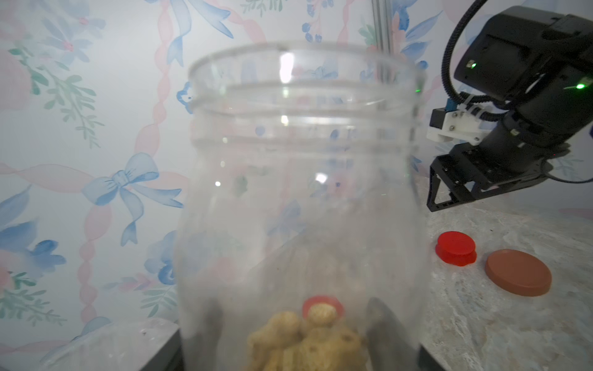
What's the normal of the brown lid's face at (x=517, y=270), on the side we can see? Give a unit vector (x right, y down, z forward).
[-0.34, -0.81, -0.49]

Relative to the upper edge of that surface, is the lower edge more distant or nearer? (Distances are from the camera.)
nearer

